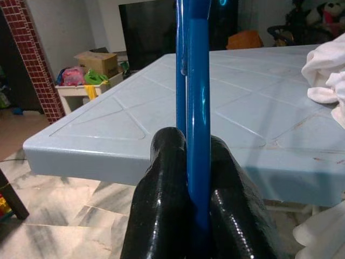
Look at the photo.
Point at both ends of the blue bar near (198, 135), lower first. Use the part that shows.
(200, 258) and (197, 15)
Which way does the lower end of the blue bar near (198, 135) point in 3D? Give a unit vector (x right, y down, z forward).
x=-0.01, y=0.98, z=-0.18
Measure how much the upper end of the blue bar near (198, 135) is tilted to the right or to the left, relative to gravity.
2 deg right
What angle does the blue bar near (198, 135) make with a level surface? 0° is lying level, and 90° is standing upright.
52 deg
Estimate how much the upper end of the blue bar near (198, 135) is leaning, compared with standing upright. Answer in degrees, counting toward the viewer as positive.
-38
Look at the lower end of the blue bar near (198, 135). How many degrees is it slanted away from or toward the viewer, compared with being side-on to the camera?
12 deg toward
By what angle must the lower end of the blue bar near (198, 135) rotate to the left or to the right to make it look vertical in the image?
turn it 1 deg left
